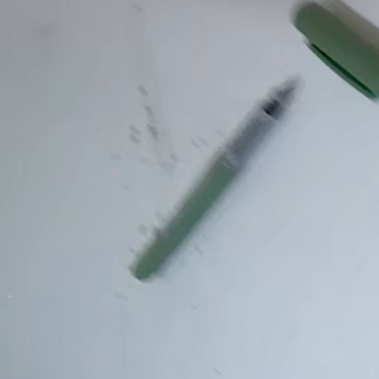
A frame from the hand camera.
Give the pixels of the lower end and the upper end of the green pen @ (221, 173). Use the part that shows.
(137, 279) and (296, 77)

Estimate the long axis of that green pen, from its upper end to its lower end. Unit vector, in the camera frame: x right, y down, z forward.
(-0.46, 0.63, 0.62)

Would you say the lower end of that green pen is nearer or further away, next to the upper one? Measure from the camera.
further away

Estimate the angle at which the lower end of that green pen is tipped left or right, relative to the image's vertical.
38° left

